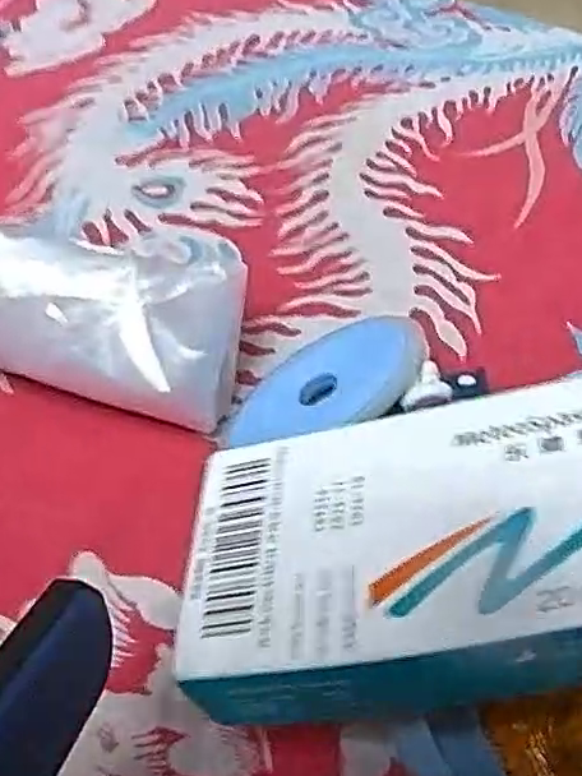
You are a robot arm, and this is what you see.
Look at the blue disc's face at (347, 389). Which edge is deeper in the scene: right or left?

The left edge

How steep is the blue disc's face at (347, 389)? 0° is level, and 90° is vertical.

19 degrees

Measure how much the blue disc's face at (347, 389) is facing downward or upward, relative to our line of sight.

37 degrees upward

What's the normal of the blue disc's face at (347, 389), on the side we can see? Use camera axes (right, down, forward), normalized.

(-0.38, -0.57, -0.73)

